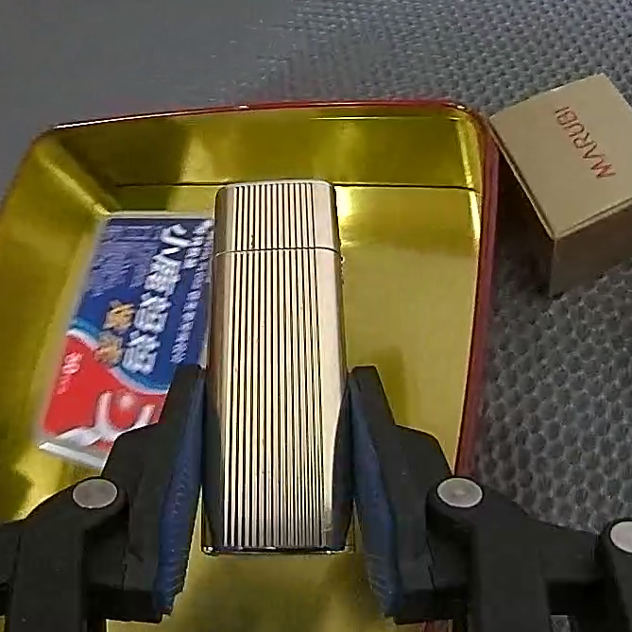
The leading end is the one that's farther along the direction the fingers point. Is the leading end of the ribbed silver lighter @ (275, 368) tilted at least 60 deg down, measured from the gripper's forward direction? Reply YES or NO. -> NO
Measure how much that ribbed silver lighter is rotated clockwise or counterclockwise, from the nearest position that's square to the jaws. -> 1 deg clockwise
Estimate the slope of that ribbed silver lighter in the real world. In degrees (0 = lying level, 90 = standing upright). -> 3 deg
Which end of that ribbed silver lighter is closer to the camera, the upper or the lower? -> the lower end
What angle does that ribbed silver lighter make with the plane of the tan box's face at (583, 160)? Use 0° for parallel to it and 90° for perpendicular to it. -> 3 deg
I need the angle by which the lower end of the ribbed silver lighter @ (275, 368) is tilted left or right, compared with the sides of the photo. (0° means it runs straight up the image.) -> 1 deg left
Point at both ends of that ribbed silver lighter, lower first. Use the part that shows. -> (272, 555) and (278, 179)
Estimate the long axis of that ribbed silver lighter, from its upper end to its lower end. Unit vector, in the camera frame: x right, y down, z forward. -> (0.01, 0.95, -0.30)
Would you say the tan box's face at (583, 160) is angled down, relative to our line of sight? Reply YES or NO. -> NO
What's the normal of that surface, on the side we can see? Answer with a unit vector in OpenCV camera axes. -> (-0.27, -0.33, -0.90)
